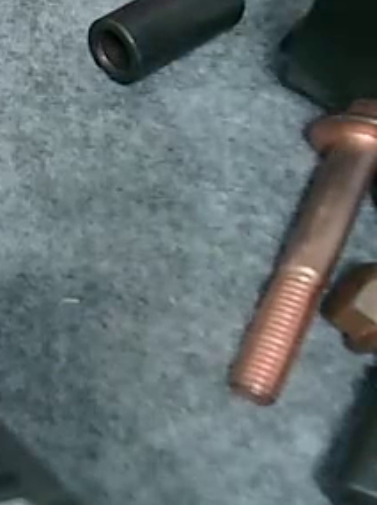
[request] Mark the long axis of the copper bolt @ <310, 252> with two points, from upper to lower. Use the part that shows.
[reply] <369, 100> and <251, 400>
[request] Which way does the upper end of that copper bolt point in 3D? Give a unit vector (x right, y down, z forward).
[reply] (0.36, -0.84, 0.40)
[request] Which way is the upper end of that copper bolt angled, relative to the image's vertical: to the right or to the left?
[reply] right
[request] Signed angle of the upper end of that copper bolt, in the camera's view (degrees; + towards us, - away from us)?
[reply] -27
